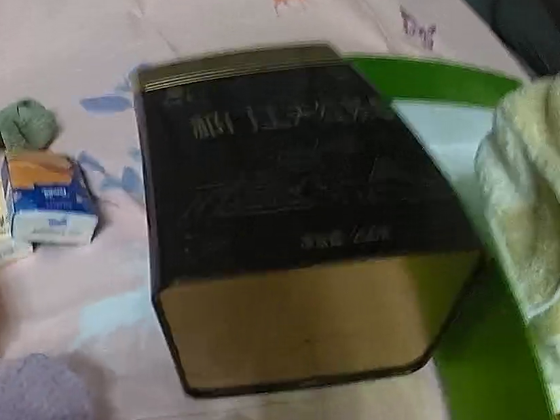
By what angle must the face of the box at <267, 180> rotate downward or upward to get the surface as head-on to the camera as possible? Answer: turn it 48° downward
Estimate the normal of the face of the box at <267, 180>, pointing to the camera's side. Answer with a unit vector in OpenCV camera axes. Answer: x=0.01, y=-0.69, z=-0.72
